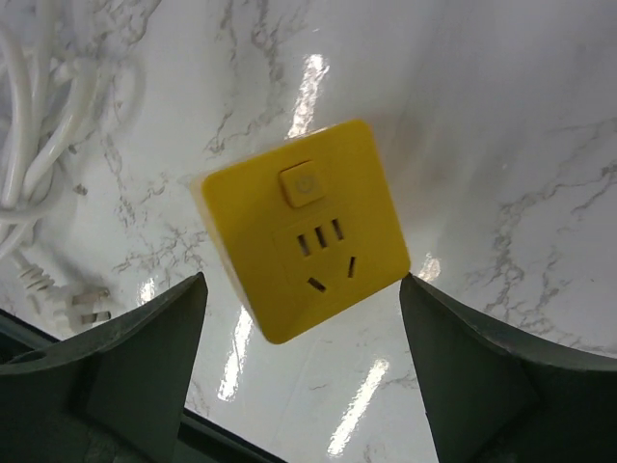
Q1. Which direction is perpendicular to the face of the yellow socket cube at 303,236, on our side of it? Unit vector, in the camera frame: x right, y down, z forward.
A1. (0.26, 0.09, -0.96)

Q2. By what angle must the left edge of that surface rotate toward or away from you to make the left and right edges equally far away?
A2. Turn it away from me by 14 degrees

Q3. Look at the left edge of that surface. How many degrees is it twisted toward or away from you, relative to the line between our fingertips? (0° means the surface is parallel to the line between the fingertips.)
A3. Toward me by 15 degrees

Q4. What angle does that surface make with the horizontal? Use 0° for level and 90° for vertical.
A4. 36 degrees

